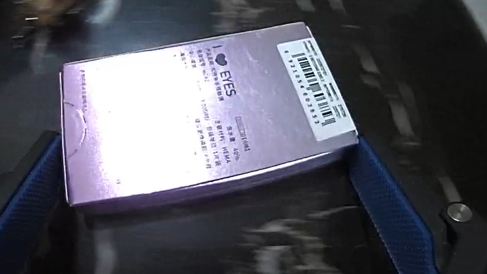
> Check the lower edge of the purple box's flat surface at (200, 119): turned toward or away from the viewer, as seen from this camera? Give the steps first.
Normal (right, down, forward): x=0.09, y=-0.36, z=-0.93
Result: toward
